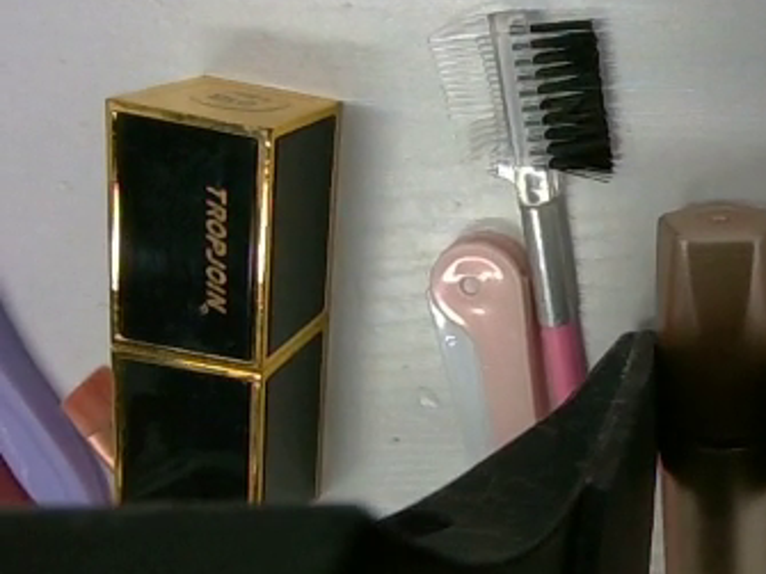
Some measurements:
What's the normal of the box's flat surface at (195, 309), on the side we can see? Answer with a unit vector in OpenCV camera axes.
x=-0.34, y=0.35, z=-0.87
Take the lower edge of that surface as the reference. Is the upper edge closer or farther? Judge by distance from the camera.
Closer.
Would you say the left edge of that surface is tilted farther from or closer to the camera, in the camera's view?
Farther.
